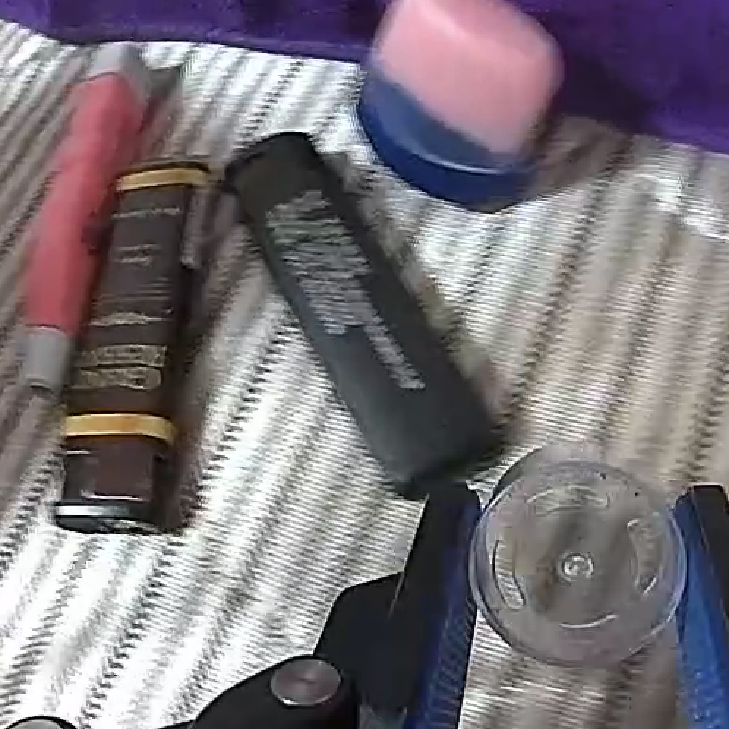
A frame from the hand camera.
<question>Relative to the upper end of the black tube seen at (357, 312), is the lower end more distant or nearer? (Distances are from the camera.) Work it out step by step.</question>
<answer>Ends: lower (463, 481); upper (258, 139)
Axis, upper to lower (right, down, forward): (0.45, 0.75, -0.48)
Result: Nearer.</answer>
